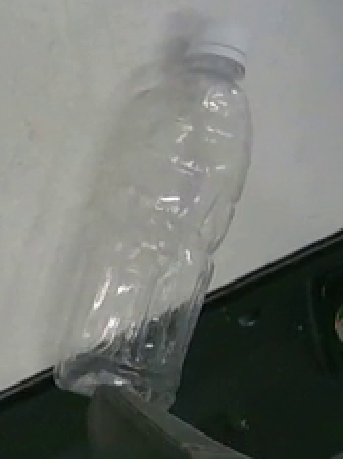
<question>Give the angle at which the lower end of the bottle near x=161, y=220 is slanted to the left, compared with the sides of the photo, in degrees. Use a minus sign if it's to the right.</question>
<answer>17</answer>
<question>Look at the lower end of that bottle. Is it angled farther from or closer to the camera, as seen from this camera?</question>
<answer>closer</answer>
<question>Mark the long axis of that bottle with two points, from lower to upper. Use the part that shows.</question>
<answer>x=106, y=402 and x=220, y=22</answer>
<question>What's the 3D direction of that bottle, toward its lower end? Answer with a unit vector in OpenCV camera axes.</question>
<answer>x=-0.26, y=0.94, z=-0.24</answer>
